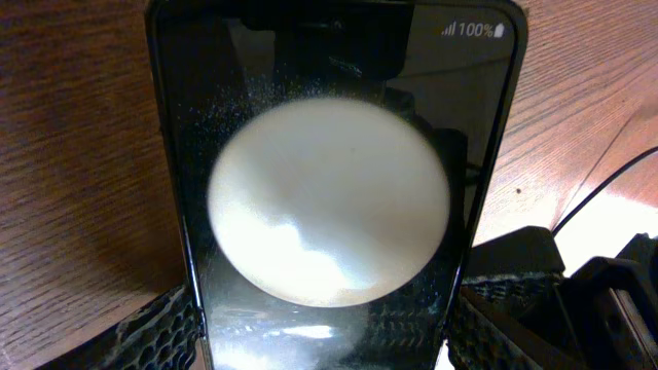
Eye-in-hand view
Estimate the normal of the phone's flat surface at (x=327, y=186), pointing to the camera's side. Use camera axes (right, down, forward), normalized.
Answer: (0.04, 0.40, -0.92)
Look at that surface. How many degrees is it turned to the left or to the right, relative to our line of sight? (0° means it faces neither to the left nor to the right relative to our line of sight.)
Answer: Right by 2°.
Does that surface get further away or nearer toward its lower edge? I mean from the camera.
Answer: Further away.
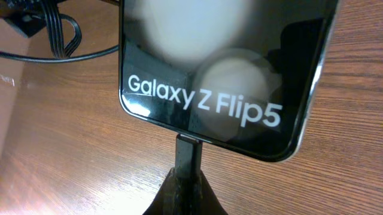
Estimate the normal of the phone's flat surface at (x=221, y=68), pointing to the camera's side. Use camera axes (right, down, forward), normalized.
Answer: (-0.47, 0.17, -0.87)
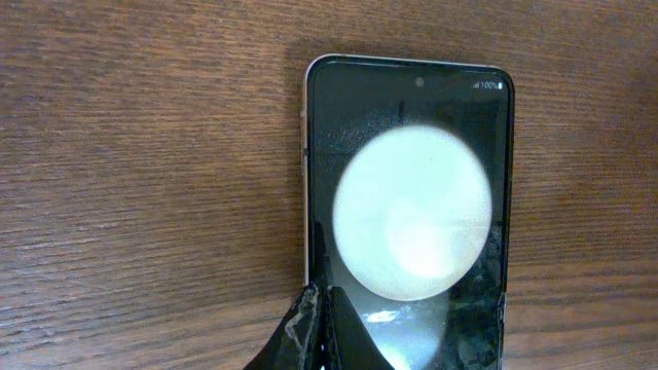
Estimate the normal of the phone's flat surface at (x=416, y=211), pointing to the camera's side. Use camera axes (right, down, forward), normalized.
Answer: (0.24, 0.10, -0.97)
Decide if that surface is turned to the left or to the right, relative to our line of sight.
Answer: Right.
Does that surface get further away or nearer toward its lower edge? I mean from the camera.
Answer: Further away.
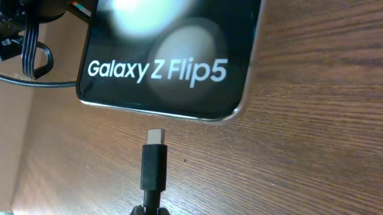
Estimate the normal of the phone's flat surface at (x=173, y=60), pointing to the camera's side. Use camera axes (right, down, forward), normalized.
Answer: (-0.39, -0.19, -0.90)
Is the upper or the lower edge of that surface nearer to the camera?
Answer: Lower.
